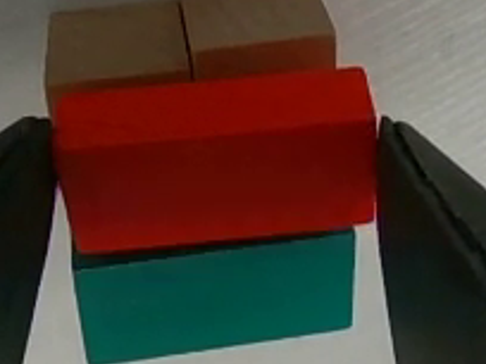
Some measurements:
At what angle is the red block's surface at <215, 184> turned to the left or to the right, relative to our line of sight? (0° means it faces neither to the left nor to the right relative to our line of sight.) 5° right
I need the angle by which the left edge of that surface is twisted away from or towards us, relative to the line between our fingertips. 6° towards
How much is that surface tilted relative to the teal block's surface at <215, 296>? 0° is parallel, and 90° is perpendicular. 3°
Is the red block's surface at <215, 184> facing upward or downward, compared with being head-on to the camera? Down
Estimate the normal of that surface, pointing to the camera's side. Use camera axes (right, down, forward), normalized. x=0.09, y=0.60, z=-0.80
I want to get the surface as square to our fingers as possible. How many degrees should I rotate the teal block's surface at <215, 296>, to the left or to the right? Turn it 10° left
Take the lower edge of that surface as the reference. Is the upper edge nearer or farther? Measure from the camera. Nearer
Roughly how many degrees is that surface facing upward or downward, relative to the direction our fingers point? 23° up
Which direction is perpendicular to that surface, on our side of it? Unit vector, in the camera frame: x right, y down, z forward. x=0.14, y=0.59, z=-0.80
